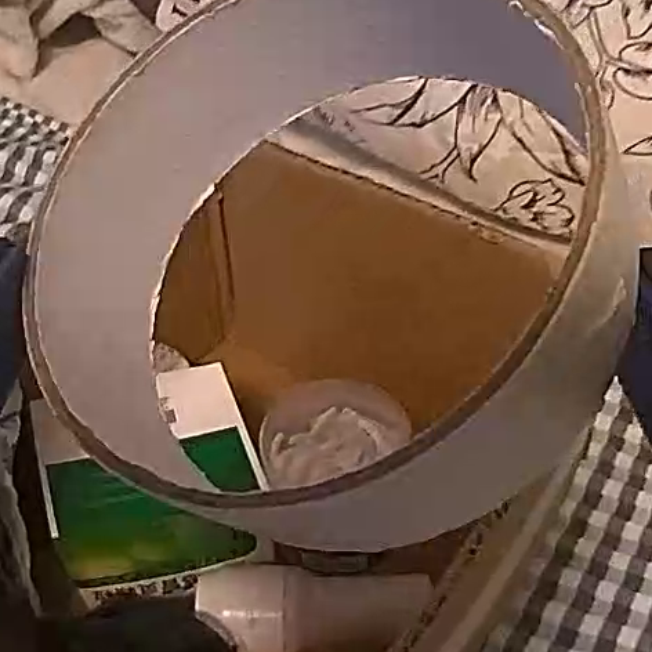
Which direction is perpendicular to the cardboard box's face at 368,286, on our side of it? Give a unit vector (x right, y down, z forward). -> (-0.58, 0.57, -0.58)
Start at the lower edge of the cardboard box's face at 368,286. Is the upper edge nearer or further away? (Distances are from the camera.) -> nearer
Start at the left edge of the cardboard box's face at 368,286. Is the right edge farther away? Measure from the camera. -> no
